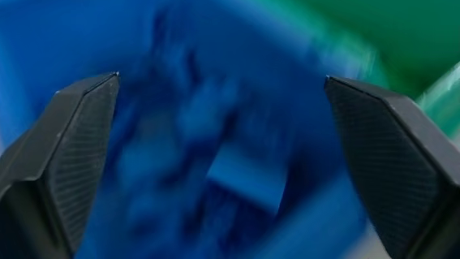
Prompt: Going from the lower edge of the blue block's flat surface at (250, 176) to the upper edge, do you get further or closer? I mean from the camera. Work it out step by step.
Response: Normal (right, down, forward): (0.08, -0.56, -0.82)
Result: Further.

